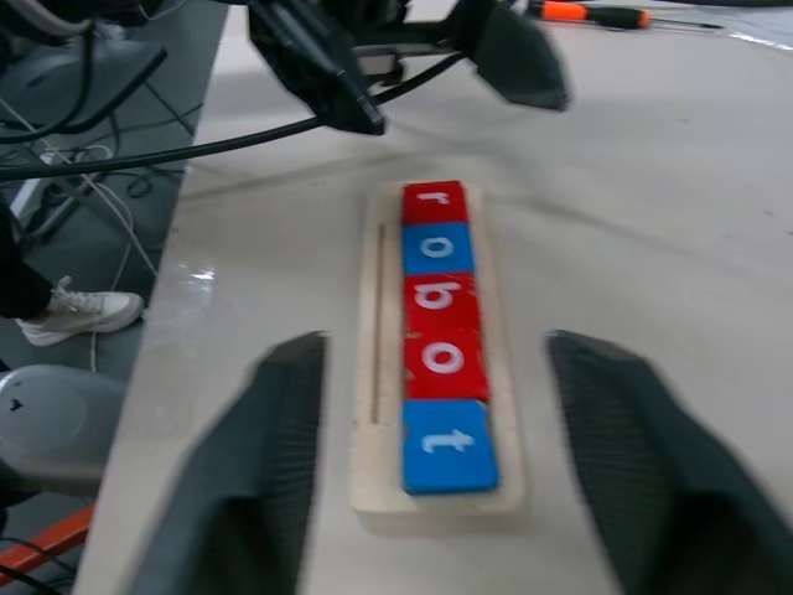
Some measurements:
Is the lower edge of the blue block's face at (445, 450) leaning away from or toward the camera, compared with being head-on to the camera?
Toward

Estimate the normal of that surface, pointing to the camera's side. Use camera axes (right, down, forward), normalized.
[-0.08, -0.62, -0.78]

